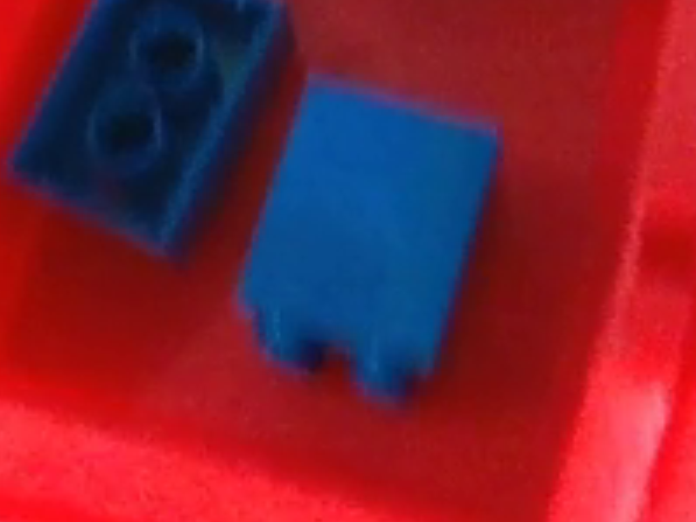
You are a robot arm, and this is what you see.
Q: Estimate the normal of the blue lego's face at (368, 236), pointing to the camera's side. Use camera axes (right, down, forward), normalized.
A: [-0.10, -0.23, -0.97]
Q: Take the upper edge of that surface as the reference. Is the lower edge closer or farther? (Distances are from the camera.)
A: closer
